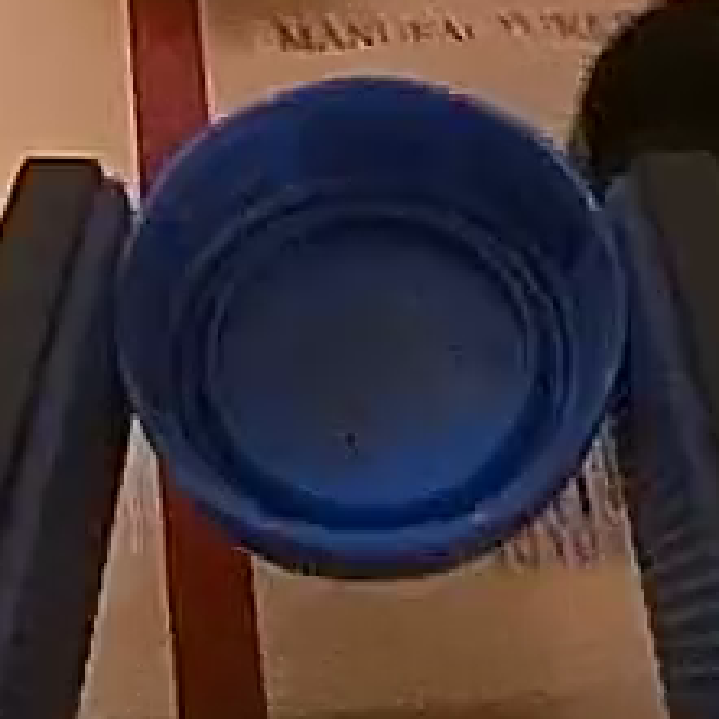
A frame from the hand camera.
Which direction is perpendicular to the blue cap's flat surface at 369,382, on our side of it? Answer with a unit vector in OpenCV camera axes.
x=0.10, y=-0.14, z=-0.98

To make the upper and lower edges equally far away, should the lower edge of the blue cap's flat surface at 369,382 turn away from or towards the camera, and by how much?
turn it away from the camera by 8°

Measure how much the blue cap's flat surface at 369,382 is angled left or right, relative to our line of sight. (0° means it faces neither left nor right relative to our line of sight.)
right by 6°

